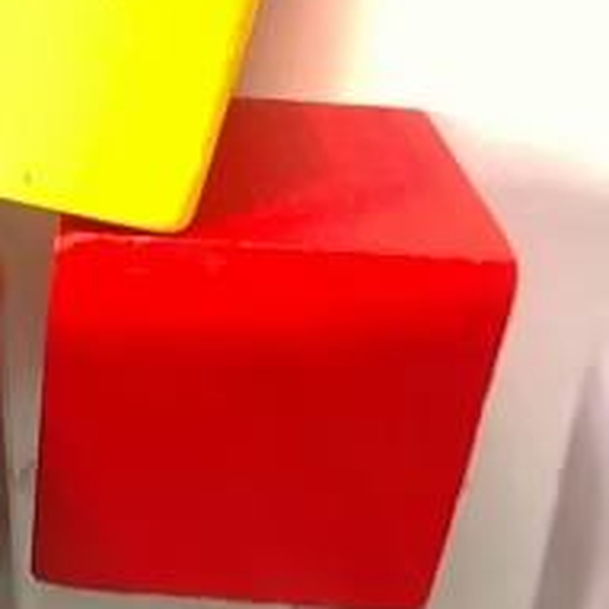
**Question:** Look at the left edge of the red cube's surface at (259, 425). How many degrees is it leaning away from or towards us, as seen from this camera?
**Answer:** towards us by 4°

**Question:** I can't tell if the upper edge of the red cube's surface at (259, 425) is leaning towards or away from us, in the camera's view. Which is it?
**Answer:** towards us

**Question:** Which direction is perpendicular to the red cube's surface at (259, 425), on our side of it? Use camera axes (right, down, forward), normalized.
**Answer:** x=0.10, y=0.37, z=-0.92

